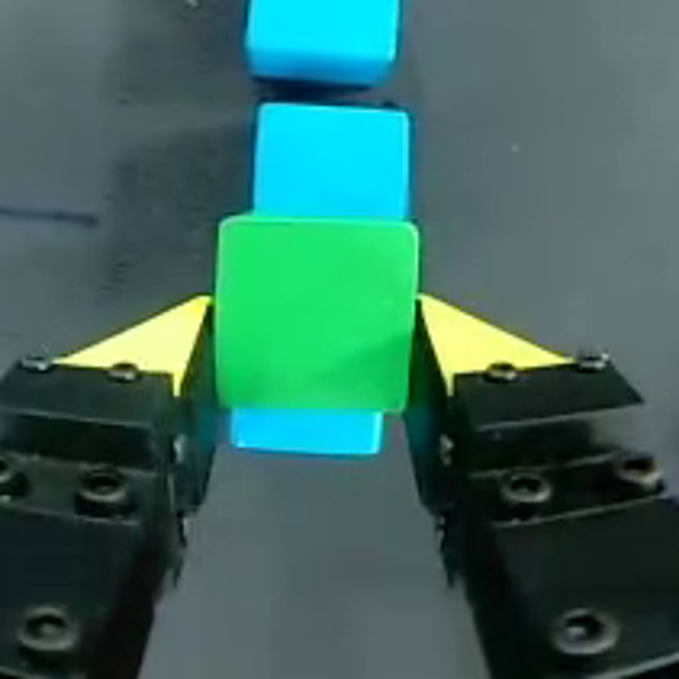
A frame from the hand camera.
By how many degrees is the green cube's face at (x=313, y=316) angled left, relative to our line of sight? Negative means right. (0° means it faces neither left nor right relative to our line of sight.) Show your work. Normal (right, down, forward): x=0.03, y=0.22, z=-0.98
Result: 0
